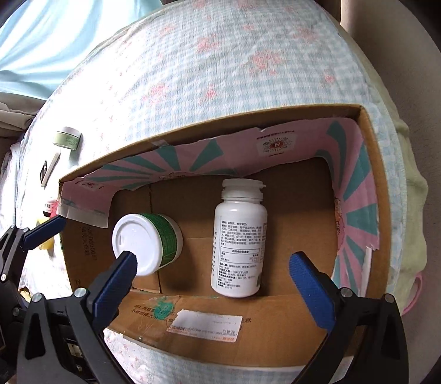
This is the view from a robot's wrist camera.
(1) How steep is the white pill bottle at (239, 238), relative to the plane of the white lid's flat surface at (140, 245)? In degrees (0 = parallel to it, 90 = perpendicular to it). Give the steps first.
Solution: Ends: lower (235, 298); upper (241, 178)
Axis, upper to lower (right, down, forward): [-0.04, 0.99, -0.13]
Other normal: [-0.26, -0.10, -0.96]
Result: 2 degrees
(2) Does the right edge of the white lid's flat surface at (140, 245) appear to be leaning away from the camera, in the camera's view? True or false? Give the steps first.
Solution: Normal (right, down, forward): [-0.26, -0.10, -0.96]
Result: false
